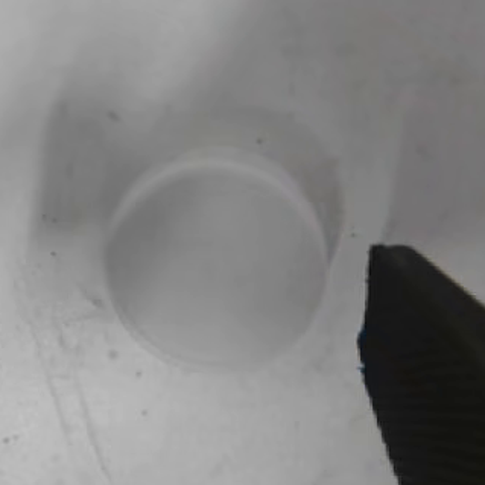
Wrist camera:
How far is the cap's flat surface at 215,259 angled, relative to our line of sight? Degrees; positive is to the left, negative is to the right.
3

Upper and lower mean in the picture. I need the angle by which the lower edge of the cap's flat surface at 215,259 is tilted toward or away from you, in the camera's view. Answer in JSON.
{"direction": "away", "degrees": 20}

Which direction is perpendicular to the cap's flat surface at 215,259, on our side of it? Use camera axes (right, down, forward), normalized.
x=-0.01, y=0.33, z=-0.94

